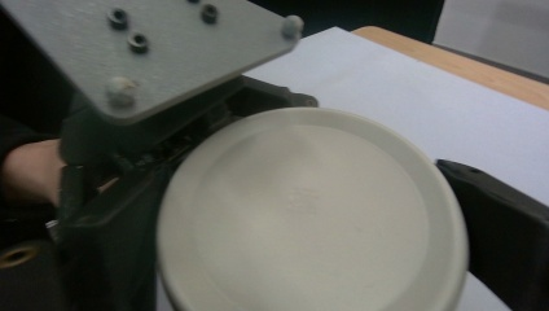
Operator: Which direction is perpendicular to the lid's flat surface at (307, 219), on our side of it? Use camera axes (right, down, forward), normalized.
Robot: (-0.02, -0.65, -0.76)
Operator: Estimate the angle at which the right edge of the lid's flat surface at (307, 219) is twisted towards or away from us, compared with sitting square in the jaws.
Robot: Towards by 2°
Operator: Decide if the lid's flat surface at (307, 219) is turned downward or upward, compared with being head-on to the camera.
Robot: Up
